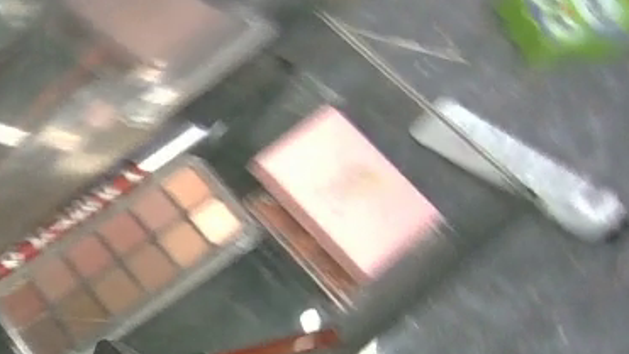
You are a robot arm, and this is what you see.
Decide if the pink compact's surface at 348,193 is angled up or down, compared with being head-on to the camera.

Up

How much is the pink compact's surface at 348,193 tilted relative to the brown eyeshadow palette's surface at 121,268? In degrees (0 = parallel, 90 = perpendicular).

1 degree

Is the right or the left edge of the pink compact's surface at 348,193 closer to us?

Left

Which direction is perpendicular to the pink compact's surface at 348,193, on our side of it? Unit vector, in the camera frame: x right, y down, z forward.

x=0.44, y=-0.38, z=-0.81

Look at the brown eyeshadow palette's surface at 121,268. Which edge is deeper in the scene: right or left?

Right

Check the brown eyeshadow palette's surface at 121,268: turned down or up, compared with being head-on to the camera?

Up

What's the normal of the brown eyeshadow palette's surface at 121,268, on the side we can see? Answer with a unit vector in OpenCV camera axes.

x=0.44, y=-0.39, z=-0.81

